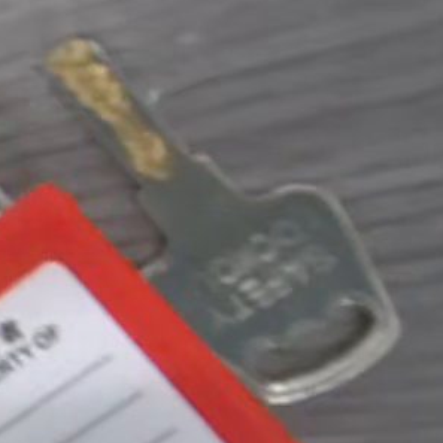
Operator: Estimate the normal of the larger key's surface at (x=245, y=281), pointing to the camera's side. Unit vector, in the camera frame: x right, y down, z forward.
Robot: x=0.14, y=-0.24, z=-0.96
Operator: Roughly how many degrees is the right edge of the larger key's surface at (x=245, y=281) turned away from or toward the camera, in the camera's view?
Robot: Away by 9°
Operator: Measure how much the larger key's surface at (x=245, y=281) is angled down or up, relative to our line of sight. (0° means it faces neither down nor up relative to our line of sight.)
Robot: Up by 12°
